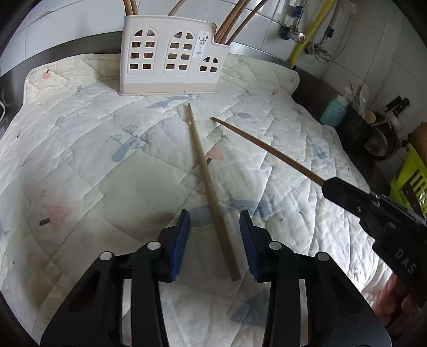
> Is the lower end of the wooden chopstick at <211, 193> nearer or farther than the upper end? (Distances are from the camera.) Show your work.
Ends: lower <236, 280>; upper <187, 103>
Axis, upper to lower (right, down, forward): (0.24, 0.79, -0.57)
Result: nearer
